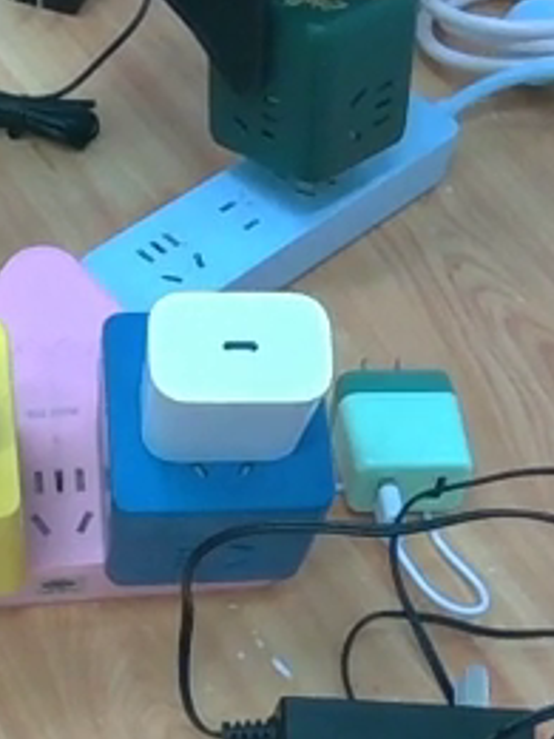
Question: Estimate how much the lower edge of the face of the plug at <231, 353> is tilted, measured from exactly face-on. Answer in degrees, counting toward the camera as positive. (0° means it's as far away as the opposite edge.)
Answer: 26

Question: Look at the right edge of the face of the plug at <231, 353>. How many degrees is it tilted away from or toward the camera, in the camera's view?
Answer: Away by 8°

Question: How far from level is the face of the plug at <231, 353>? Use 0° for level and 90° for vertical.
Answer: 16°

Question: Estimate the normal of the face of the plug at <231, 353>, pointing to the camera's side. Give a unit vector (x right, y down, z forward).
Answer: [0.16, -0.43, -0.89]

